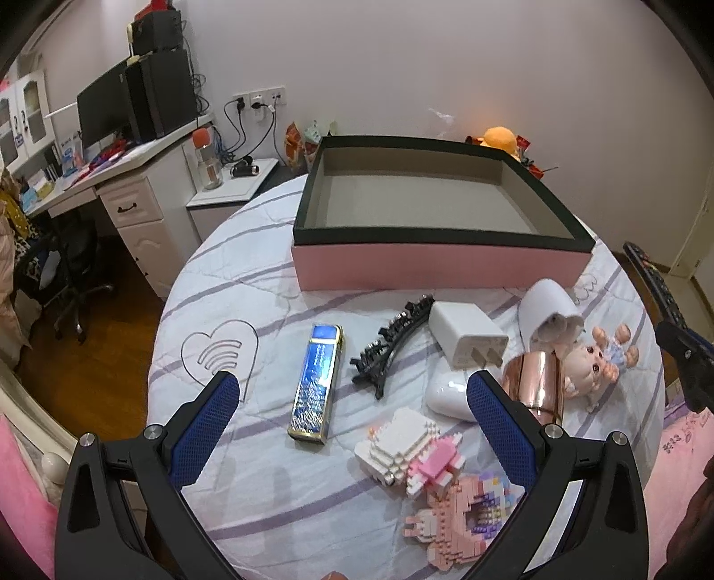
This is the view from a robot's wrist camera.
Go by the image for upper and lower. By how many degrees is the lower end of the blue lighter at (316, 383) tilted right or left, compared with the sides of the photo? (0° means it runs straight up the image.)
left by 12 degrees
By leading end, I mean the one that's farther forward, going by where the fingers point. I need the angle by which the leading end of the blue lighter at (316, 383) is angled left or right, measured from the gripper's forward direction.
right by 9 degrees
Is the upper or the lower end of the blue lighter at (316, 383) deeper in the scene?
the upper end
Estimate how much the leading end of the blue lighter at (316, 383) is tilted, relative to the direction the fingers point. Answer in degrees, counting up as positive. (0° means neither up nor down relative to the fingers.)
33
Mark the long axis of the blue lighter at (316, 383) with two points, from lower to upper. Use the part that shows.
(304, 441) and (329, 323)
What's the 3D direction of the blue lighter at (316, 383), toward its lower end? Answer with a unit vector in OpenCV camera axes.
[-0.11, 0.73, -0.68]
